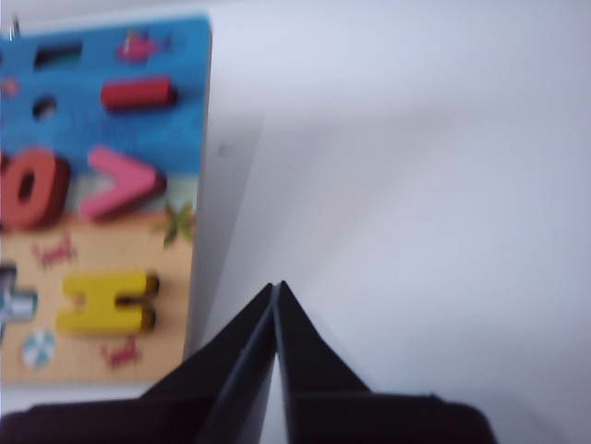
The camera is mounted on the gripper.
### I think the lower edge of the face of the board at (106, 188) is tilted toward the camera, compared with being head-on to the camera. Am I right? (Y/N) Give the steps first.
Normal (right, down, forward): x=-0.11, y=-0.39, z=-0.92
Result: Y

